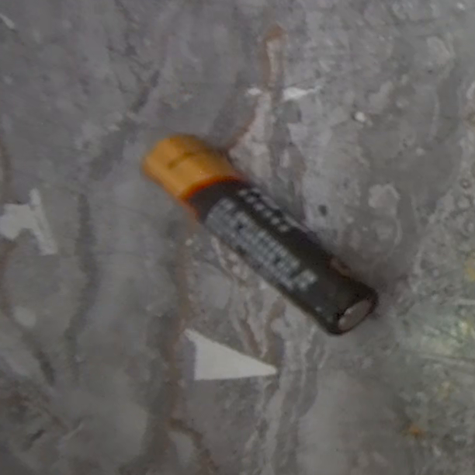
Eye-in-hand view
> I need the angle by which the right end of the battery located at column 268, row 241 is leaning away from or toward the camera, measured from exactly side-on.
toward the camera by 33 degrees
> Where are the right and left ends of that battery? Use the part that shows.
column 356, row 324 and column 161, row 140
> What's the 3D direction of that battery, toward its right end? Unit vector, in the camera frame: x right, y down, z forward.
(0.54, 0.63, -0.56)
